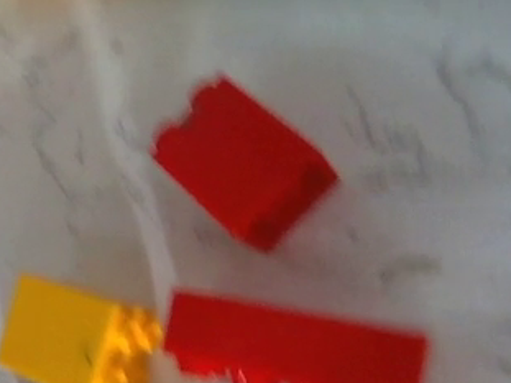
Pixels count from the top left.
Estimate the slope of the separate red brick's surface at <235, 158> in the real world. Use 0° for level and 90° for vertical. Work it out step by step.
Normal (right, down, forward): [-0.27, -0.23, -0.94]
Up: [-0.27, -0.22, -0.94]
Result: 0 degrees.
